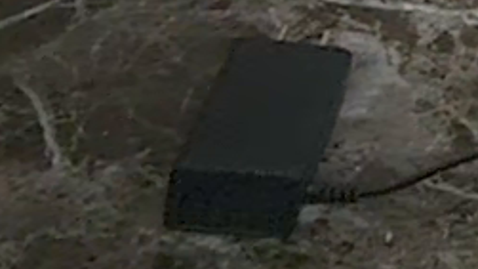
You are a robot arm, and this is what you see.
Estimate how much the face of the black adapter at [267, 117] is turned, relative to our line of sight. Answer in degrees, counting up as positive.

42

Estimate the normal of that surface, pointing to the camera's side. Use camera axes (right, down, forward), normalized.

x=0.01, y=-0.66, z=-0.75

